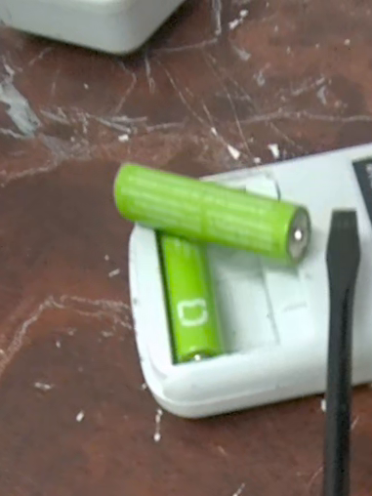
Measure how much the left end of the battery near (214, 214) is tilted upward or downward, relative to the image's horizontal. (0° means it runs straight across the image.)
15° upward
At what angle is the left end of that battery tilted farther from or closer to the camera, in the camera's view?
28° farther from the camera
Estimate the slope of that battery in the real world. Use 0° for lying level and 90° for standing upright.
2°
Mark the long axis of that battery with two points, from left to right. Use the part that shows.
(113, 187) and (309, 239)
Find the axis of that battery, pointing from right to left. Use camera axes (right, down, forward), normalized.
[-0.86, -0.18, 0.49]
